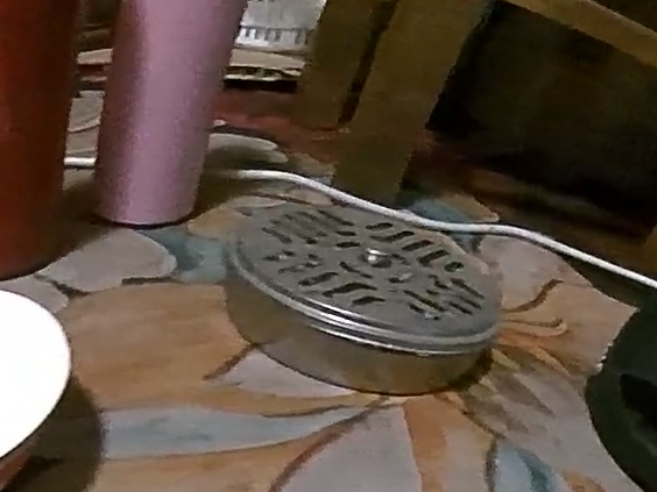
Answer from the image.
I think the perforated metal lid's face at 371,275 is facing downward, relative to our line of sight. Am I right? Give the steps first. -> Normal (right, down, forward): x=0.25, y=-0.87, z=-0.42
Result: nope
